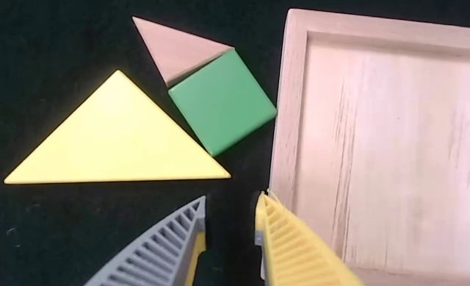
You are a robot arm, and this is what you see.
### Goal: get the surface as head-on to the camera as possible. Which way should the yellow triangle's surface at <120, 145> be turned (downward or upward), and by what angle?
turn it 11° downward

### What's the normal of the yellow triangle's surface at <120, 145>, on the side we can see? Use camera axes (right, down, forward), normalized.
(-0.01, -0.19, -0.98)

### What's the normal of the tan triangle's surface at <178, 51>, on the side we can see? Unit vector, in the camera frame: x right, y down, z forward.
(-0.02, -0.25, -0.97)

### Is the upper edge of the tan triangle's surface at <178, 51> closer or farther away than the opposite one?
farther away

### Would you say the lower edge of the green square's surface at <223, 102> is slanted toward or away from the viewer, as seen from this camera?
toward the viewer

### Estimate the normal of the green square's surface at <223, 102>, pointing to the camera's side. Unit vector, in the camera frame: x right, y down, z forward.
(0.01, -0.20, -0.98)

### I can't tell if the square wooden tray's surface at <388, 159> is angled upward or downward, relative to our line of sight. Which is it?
upward

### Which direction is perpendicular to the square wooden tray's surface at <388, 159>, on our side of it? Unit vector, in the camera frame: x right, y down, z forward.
(0.00, -0.20, -0.98)

